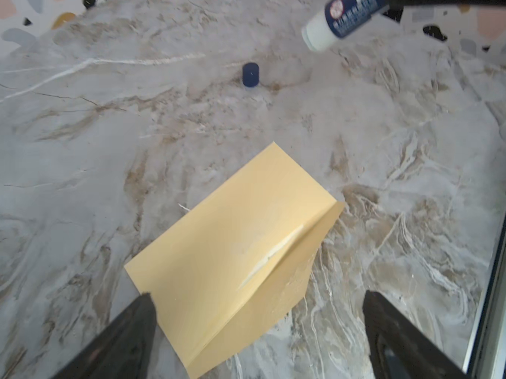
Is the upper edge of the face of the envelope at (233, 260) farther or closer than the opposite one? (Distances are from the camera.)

Farther.

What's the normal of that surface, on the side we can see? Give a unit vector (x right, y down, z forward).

[0.01, -0.40, -0.92]

